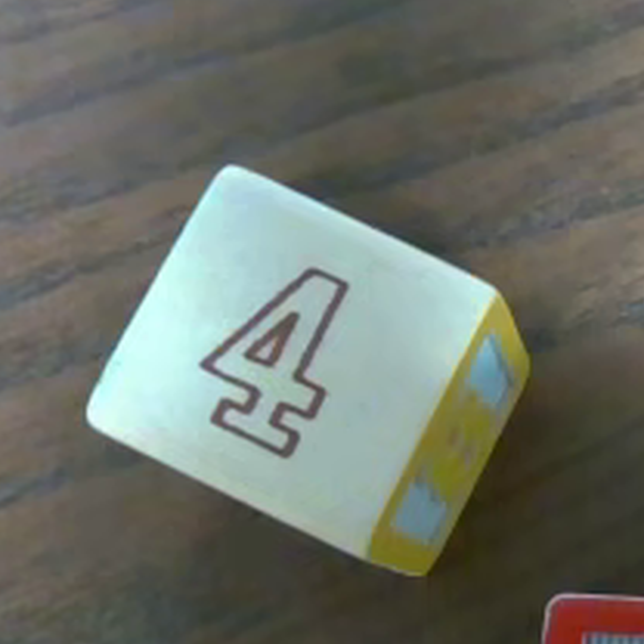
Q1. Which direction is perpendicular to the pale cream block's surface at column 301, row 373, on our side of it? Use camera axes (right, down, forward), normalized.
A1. (-0.29, -0.30, -0.91)

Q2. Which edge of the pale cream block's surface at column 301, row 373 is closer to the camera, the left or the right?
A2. The right edge

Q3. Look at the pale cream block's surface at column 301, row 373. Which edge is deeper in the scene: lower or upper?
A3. The upper edge

